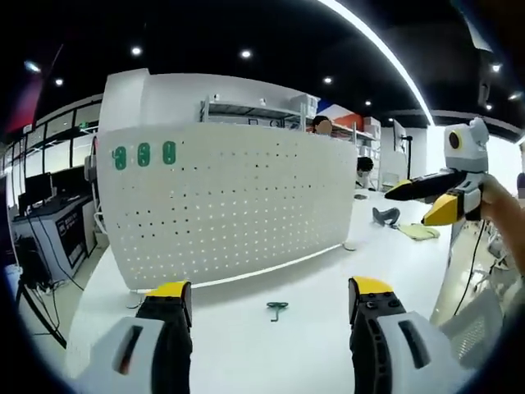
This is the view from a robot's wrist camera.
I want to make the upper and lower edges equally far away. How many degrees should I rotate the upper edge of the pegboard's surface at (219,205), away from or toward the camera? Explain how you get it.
Normal (right, down, forward): (0.44, 0.21, -0.88)
Result: Turn it away from the camera by 15°

